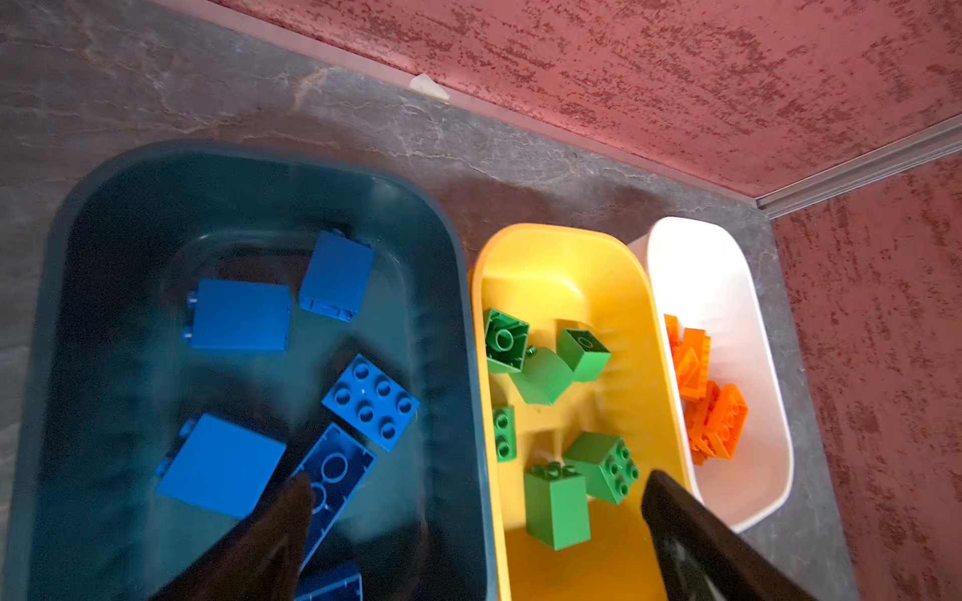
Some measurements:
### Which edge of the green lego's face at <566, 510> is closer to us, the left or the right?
left

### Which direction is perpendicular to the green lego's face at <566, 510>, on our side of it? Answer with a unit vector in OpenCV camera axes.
[0.45, -0.21, -0.87]

